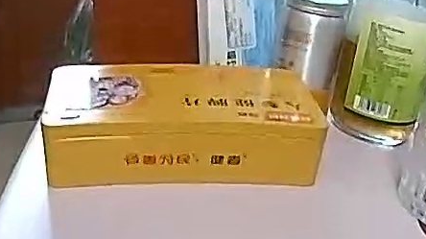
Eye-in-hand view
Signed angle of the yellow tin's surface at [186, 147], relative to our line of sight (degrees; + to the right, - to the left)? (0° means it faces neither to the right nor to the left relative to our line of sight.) 6
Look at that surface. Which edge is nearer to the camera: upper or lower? The upper edge
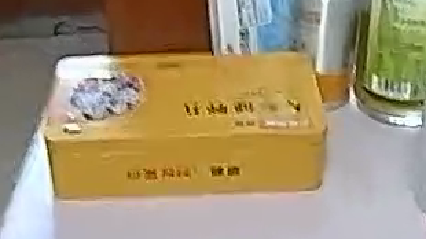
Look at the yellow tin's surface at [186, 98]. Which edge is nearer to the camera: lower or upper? The lower edge
